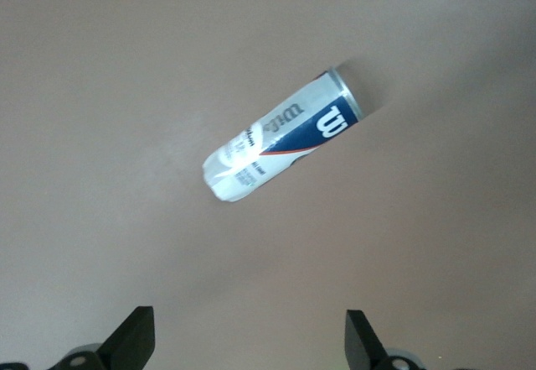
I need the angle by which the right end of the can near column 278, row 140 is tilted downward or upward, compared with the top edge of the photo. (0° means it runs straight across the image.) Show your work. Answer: Ends: right column 348, row 88; left column 211, row 190
Result: 36° up.
